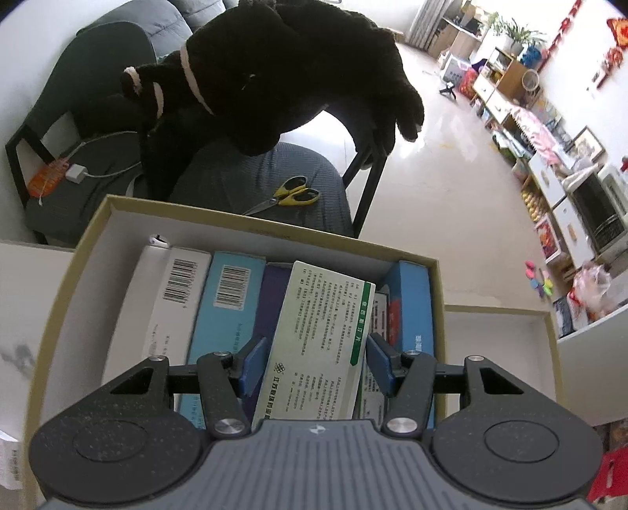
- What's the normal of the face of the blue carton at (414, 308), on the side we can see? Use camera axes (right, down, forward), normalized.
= x=0.15, y=-0.51, z=-0.85
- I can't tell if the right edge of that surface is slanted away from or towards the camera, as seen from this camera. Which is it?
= Away
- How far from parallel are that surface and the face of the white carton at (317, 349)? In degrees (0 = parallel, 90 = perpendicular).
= 9 degrees
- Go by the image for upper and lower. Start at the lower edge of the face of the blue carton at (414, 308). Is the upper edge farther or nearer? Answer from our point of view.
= Farther
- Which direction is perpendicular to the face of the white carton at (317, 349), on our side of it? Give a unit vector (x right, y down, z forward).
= x=0.13, y=-0.36, z=-0.92
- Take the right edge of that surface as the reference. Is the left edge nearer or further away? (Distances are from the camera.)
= Nearer
